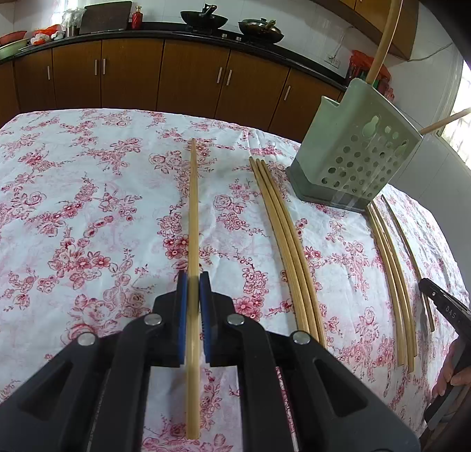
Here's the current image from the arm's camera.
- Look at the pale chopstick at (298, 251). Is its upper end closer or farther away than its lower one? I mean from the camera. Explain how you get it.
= Ends: upper (259, 158); lower (322, 348)
Axis, lower to upper (right, down, forward): (-0.16, -0.78, 0.60)
Result: farther away
